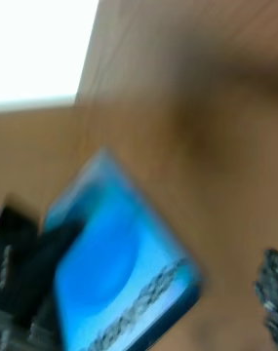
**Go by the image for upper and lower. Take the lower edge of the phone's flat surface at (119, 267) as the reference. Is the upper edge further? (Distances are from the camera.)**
yes

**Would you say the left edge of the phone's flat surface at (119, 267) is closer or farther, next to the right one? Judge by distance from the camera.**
farther

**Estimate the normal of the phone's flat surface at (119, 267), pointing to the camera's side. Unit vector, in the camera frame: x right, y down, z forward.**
[-0.63, -0.54, -0.55]

